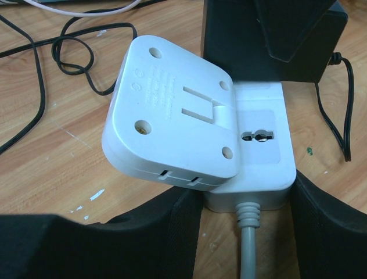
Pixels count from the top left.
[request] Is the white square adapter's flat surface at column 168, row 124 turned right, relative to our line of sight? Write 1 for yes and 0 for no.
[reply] 1
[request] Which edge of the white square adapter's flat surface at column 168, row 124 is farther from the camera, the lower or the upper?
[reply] upper
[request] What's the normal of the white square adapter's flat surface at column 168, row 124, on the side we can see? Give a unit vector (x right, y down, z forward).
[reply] x=0.42, y=-0.48, z=-0.77
